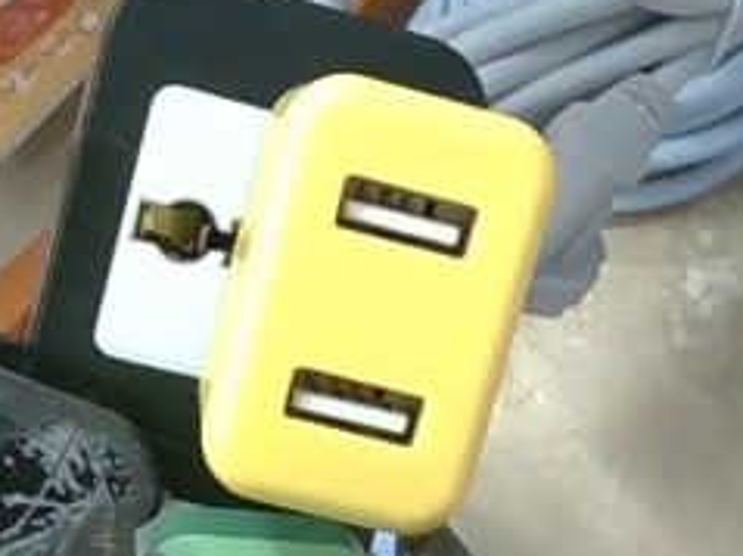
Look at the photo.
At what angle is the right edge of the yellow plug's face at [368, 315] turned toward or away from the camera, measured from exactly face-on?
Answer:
away by 5 degrees
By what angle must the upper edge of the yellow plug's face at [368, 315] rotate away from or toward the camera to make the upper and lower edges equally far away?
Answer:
0 degrees
